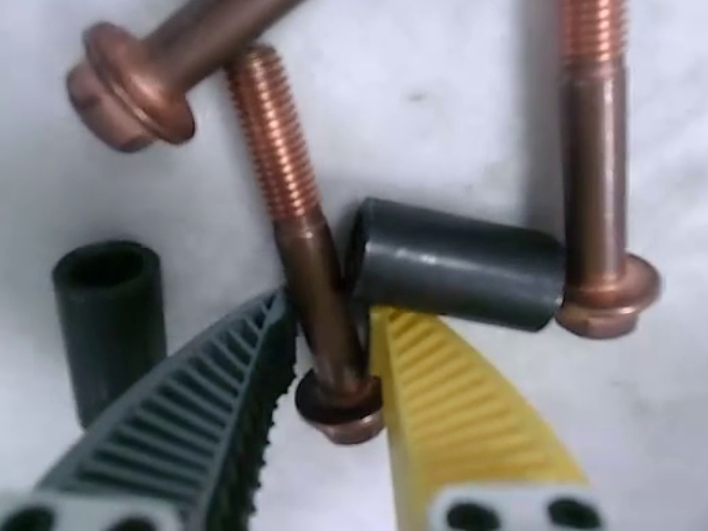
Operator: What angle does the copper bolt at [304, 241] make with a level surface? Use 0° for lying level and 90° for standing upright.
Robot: 4°.
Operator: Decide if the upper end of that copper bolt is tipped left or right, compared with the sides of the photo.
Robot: Left.
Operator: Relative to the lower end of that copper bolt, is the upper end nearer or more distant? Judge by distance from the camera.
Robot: Nearer.
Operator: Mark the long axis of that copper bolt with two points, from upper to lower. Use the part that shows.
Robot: [251, 46] and [357, 443]
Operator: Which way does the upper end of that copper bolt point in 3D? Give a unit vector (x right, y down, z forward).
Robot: [-0.20, -0.85, -0.49]
